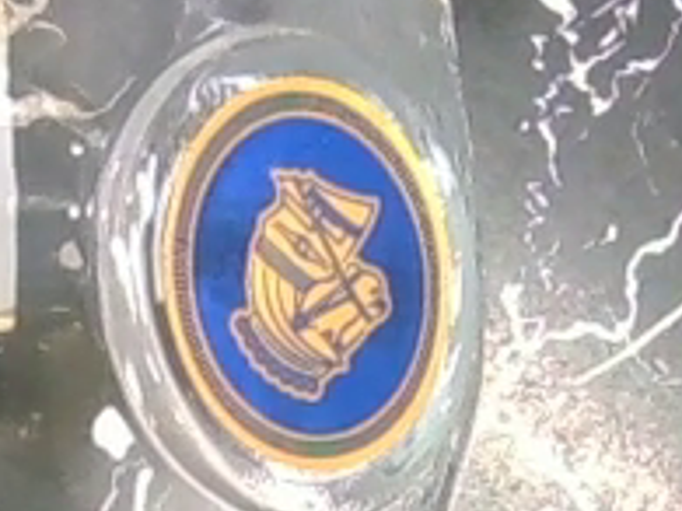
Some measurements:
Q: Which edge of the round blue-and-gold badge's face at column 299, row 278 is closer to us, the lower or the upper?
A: Lower
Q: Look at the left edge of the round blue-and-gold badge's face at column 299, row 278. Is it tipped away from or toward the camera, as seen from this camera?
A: Toward
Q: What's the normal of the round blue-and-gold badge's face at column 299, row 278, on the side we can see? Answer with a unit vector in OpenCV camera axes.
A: (0.59, -0.21, -0.78)
